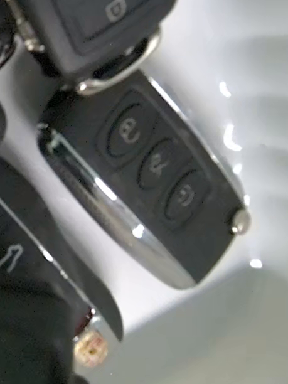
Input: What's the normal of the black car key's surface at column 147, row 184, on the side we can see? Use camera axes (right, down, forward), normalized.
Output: (0.42, 0.37, -0.83)
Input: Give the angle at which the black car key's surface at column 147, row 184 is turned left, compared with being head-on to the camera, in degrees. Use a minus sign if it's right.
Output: -27
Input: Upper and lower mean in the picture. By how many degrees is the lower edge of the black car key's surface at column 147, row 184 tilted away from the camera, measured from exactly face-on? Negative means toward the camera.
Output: 23
